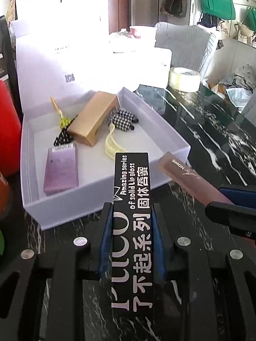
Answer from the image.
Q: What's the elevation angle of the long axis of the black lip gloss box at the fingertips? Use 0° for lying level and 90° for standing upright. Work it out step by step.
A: Ends: upper (132, 152); lower (133, 318)
Axis, lower to upper (right, down, forward): (0.00, -0.85, 0.53)
Up: (0.00, -0.64, -0.77)
Result: 8 degrees
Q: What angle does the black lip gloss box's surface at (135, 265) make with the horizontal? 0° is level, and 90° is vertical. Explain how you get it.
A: Normal (right, down, forward): (-0.03, -0.54, -0.84)
Up: (0.00, -0.64, -0.77)
Result: 7 degrees
